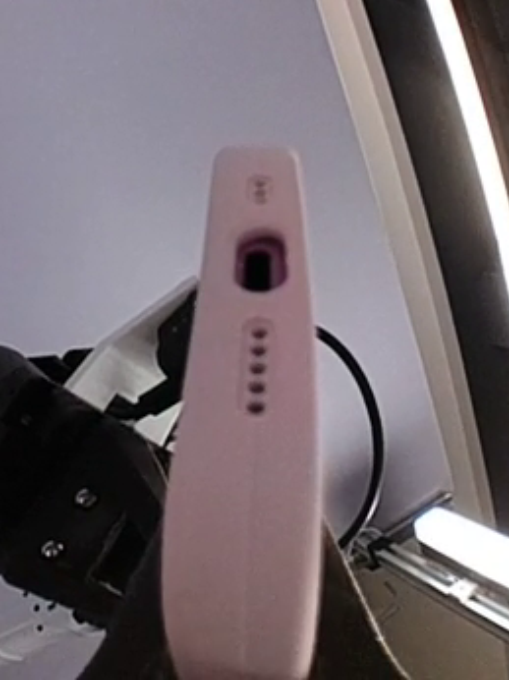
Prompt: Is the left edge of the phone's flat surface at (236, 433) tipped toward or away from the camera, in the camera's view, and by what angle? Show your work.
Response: Normal (right, down, forward): x=-0.01, y=-0.59, z=-0.81
Result: away from the camera by 2 degrees

